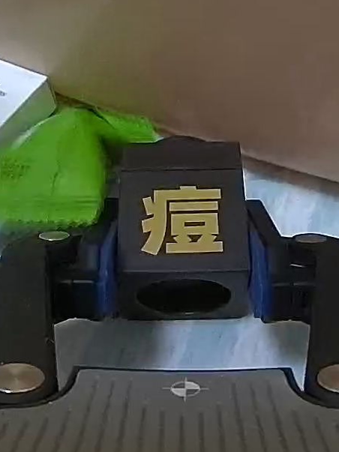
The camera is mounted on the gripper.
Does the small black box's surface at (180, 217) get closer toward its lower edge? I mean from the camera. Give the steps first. Normal (right, down, forward): (-0.09, -0.50, -0.86)
Result: Yes
